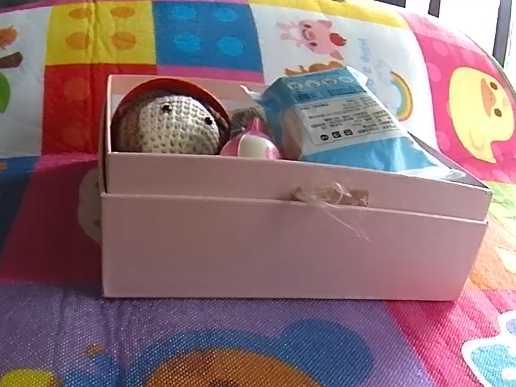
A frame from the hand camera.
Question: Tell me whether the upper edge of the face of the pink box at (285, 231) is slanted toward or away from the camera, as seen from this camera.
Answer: toward the camera

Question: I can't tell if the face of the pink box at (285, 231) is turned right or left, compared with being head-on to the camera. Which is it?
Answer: right

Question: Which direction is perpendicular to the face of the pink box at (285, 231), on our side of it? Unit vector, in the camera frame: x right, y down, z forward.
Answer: x=0.26, y=0.37, z=-0.89

